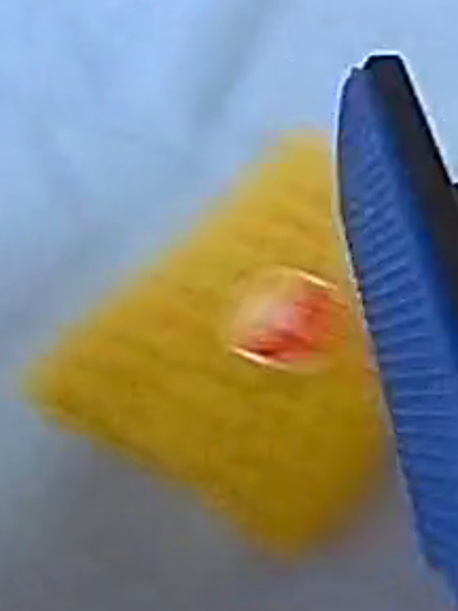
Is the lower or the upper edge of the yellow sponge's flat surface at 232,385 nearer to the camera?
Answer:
Lower
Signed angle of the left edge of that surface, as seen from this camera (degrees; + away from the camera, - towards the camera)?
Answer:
7
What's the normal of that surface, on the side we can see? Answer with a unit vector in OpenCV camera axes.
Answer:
(-0.11, -0.41, -0.90)
